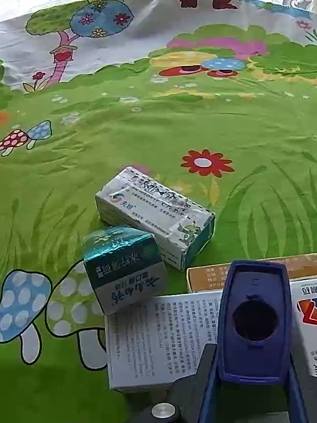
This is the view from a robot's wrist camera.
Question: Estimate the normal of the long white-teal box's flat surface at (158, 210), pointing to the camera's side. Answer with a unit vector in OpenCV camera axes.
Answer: [-0.05, -0.61, -0.79]

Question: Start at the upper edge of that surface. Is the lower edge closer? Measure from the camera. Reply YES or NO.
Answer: YES

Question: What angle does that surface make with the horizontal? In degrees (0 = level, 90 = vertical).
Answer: 1 deg

